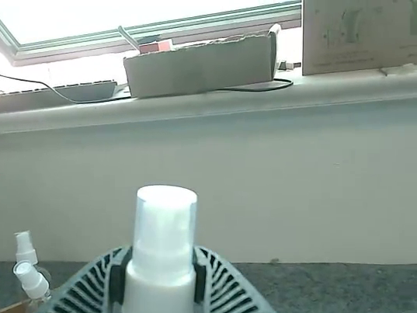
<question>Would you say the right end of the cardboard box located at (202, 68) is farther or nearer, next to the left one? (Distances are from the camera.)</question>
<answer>Nearer</answer>
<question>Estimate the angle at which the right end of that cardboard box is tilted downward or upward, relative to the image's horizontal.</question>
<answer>11° up</answer>
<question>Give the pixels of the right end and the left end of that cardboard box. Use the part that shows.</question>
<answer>(282, 52) and (128, 82)</answer>
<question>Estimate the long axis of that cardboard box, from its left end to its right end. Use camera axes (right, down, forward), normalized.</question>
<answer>(0.97, -0.11, -0.21)</answer>
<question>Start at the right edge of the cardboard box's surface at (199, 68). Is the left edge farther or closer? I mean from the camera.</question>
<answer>Farther</answer>
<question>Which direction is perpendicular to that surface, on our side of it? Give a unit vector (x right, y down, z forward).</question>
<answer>(-0.16, 0.36, -0.92)</answer>
